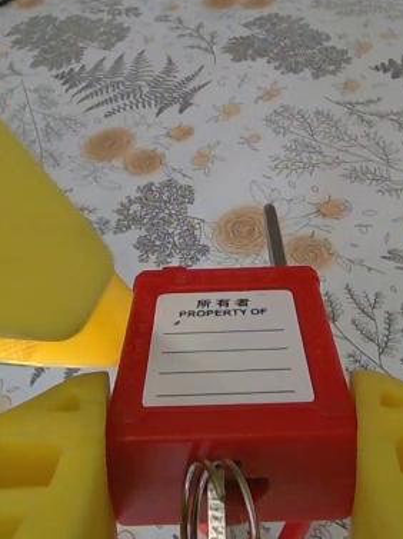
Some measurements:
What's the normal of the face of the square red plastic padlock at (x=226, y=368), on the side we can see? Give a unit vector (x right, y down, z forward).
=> [-0.05, -0.83, -0.55]
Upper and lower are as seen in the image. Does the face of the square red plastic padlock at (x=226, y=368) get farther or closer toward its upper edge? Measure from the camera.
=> farther
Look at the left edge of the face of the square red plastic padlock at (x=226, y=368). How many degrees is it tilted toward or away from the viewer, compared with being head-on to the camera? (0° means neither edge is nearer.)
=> 2 degrees away
